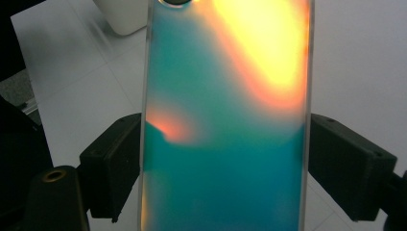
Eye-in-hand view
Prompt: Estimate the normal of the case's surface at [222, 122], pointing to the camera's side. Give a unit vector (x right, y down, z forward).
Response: (-0.02, -0.01, -1.00)

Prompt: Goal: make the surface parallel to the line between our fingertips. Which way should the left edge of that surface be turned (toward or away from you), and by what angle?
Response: turn it 2 degrees toward me

